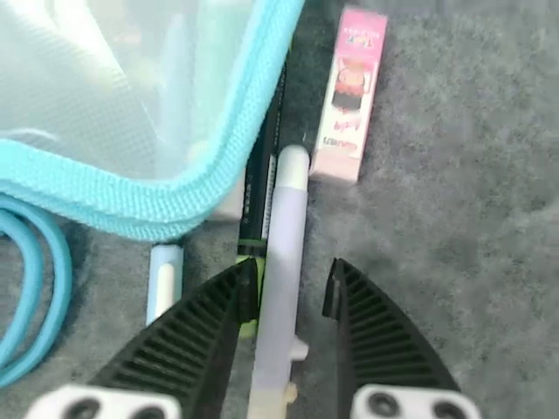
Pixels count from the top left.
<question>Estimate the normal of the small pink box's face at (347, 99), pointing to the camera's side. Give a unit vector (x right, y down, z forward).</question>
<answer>x=0.07, y=-0.11, z=-0.99</answer>
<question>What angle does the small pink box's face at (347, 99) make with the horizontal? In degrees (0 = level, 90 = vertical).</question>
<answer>1 degree</answer>
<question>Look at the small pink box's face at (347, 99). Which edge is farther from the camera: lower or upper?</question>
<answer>the upper edge</answer>
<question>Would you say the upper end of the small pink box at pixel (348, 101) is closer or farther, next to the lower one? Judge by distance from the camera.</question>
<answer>farther</answer>
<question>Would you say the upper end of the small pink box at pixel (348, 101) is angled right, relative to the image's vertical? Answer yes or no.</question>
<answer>yes</answer>
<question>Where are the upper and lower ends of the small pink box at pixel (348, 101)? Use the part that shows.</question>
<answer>(367, 9) and (331, 182)</answer>
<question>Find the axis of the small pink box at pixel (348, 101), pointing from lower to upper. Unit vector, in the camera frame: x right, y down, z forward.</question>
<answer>x=0.21, y=-0.97, z=0.12</answer>
